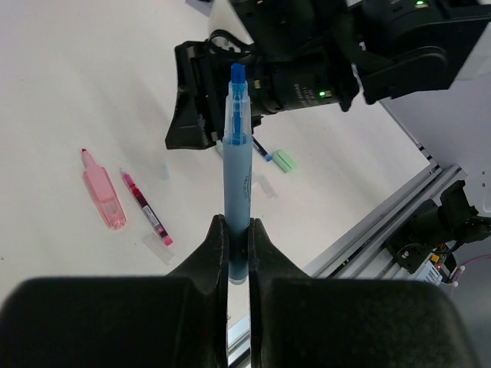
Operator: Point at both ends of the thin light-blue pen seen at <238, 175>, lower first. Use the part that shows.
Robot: <238, 284> and <237, 64>
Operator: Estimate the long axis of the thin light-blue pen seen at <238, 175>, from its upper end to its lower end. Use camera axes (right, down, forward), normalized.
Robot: [-0.01, 0.86, 0.51]
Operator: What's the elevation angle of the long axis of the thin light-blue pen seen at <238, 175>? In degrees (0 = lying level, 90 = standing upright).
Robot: 54°
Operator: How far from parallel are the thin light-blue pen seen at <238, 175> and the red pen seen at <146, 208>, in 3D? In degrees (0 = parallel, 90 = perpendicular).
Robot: 55°
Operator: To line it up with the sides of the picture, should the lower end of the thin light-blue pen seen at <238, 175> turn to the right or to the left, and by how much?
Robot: 0°
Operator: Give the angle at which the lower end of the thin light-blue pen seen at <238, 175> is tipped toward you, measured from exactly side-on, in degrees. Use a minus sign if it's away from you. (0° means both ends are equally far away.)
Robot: -34
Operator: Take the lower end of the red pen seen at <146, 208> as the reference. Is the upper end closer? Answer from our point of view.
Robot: no
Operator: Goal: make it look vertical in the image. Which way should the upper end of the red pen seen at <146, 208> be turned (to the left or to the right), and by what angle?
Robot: turn it 33° right
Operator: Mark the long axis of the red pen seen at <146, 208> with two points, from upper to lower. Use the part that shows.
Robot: <121, 169> and <170, 245>
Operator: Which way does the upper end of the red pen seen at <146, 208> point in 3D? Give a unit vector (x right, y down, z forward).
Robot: [-0.58, -0.79, 0.19]
